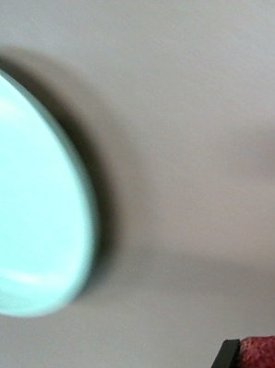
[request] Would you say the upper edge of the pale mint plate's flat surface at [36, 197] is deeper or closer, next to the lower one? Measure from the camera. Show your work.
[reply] Normal (right, down, forward): [-0.62, 0.24, -0.75]
Result: Closer
